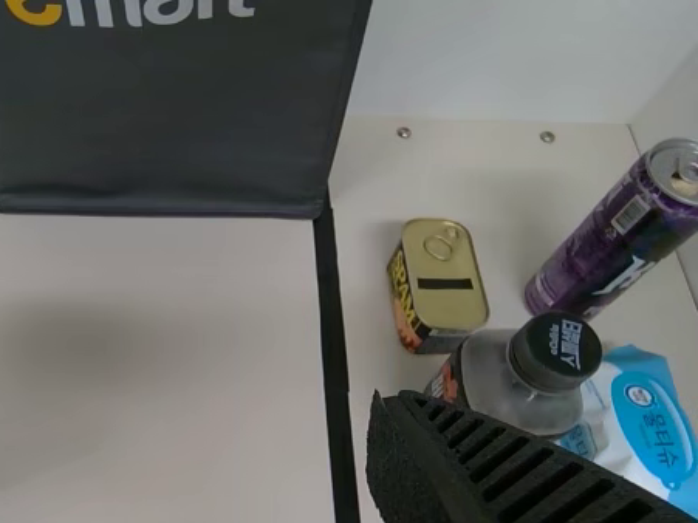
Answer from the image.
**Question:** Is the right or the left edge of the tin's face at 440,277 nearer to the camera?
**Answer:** Left

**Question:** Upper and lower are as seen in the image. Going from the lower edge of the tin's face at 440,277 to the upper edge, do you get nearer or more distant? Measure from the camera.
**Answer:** More distant

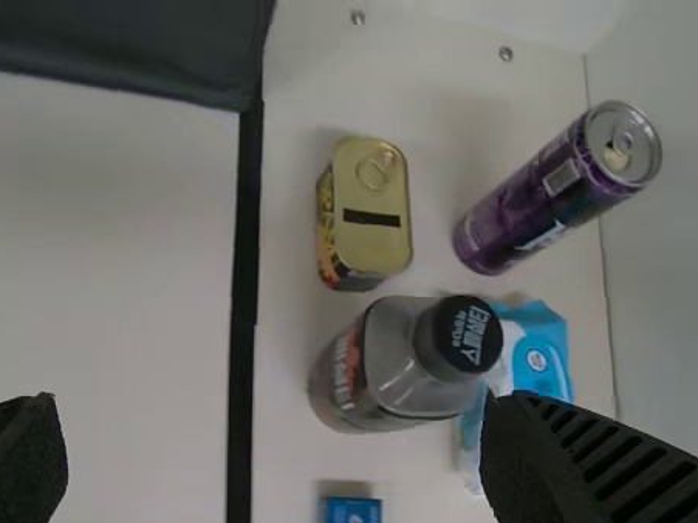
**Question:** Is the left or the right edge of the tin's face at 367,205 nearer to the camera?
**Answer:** Left

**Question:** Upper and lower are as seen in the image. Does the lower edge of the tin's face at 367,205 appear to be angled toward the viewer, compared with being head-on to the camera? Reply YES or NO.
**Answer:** YES

